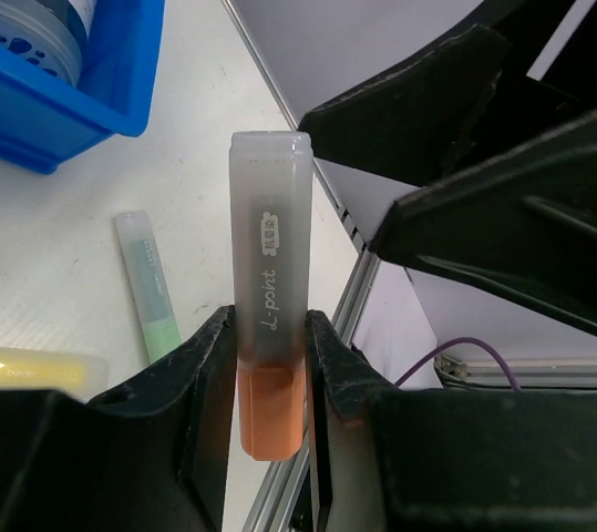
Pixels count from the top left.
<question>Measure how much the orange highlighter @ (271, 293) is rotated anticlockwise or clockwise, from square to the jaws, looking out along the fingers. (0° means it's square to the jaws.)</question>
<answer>0°</answer>
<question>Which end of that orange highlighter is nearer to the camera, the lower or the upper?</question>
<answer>upper</answer>
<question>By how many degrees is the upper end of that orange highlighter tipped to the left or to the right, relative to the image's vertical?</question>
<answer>left by 1°</answer>
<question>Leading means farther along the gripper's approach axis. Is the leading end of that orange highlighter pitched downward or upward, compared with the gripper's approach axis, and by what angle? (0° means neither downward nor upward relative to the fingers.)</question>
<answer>up by 62°</answer>
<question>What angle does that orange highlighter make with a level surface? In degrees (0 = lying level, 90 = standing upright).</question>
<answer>21°</answer>
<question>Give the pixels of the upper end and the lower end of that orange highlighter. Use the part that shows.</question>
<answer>(269, 132) and (273, 460)</answer>
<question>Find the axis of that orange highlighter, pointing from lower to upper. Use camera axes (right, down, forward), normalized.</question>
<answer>[0.01, -0.93, -0.38]</answer>
